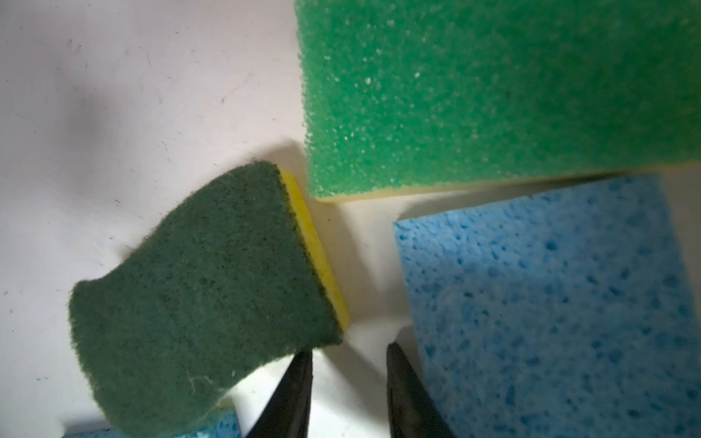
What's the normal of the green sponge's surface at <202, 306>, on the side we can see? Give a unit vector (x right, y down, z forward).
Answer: (-0.22, -0.03, -0.98)
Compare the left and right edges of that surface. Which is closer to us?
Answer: Right.
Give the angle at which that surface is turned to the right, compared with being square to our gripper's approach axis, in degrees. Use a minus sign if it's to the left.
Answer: -15
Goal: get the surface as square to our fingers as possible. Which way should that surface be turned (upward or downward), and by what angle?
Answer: Turn it 29 degrees down.
